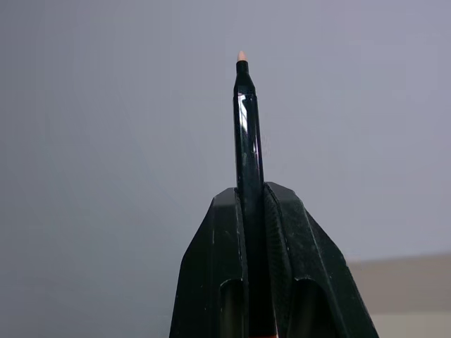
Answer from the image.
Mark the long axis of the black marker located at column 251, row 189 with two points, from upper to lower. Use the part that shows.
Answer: column 239, row 51 and column 264, row 337
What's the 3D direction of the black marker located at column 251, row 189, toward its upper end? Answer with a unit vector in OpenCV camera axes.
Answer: (-0.04, -0.91, 0.42)
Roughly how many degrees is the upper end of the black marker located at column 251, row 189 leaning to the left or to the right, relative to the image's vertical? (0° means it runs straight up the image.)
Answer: 5° left
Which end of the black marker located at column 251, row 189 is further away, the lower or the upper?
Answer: upper
